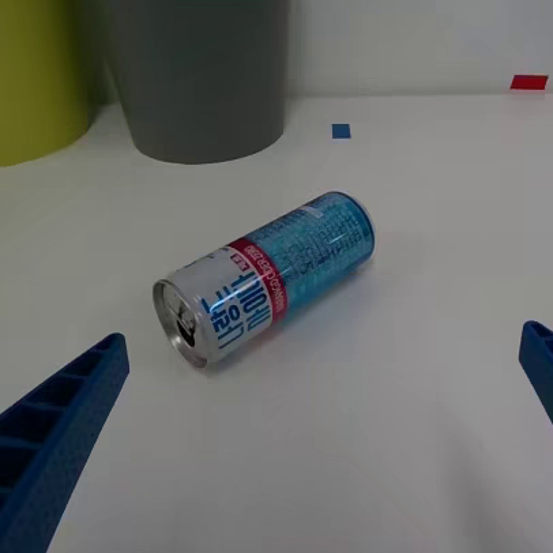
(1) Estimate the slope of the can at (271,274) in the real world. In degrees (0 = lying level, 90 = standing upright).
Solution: 1 degree.
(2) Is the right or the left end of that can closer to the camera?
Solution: The left end.
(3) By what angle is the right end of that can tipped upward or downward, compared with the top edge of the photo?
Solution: 32 degrees upward.
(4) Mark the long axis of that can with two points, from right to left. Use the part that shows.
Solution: (367,213) and (168,339)
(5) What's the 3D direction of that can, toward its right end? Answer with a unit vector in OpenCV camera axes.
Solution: x=0.74, y=-0.47, z=0.49
